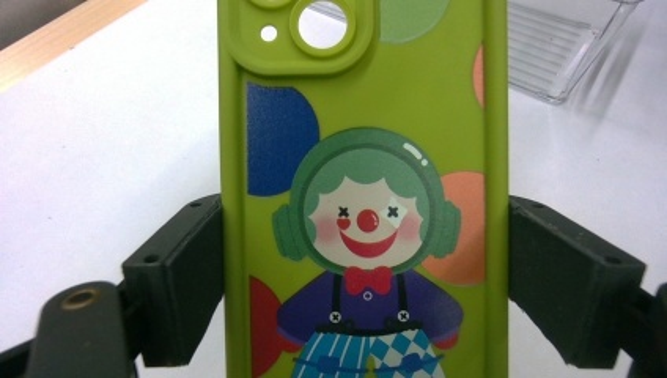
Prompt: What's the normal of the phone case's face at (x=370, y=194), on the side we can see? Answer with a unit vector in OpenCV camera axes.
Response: [0.00, 0.04, -1.00]

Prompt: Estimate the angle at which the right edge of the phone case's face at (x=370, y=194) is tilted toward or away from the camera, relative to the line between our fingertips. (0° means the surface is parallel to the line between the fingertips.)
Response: 0°

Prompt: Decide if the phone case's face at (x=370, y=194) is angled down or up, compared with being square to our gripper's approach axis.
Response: up

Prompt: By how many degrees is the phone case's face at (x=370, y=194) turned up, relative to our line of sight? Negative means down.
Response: -3

